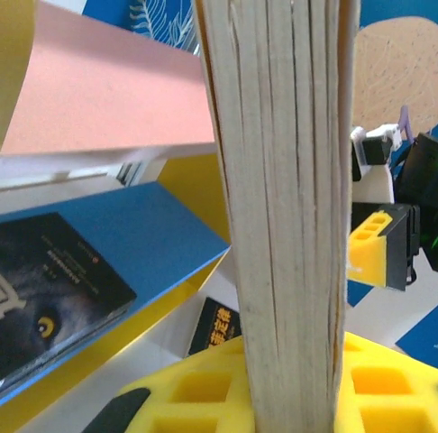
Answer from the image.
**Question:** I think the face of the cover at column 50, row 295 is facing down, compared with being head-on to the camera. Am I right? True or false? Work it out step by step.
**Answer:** Normal (right, down, forward): x=0.55, y=-0.66, z=-0.50
Result: false

